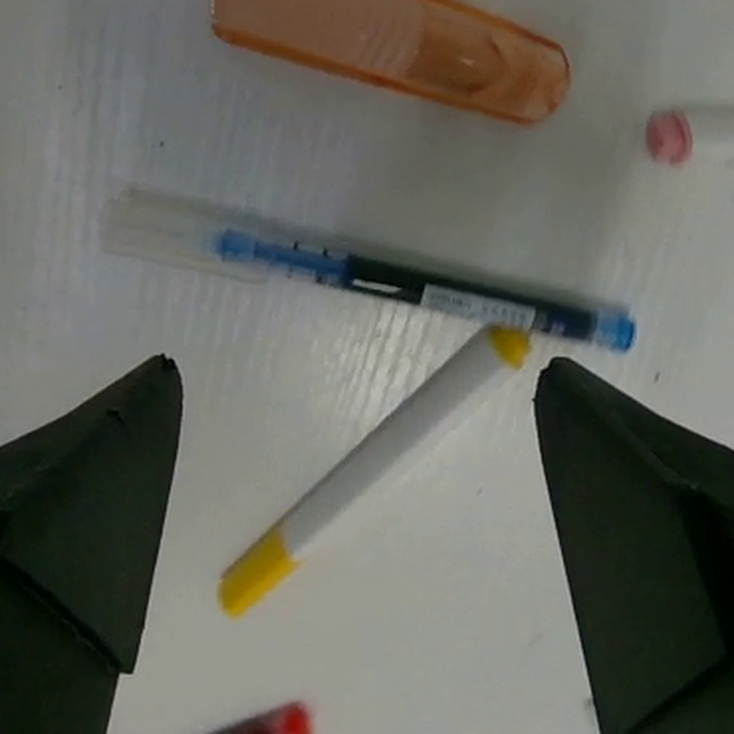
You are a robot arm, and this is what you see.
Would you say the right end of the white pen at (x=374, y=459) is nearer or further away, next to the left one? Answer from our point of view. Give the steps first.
Ends: right (x=518, y=323); left (x=218, y=604)
Axis, left to right (right, down, forward): (0.68, -0.66, -0.33)
Result: nearer
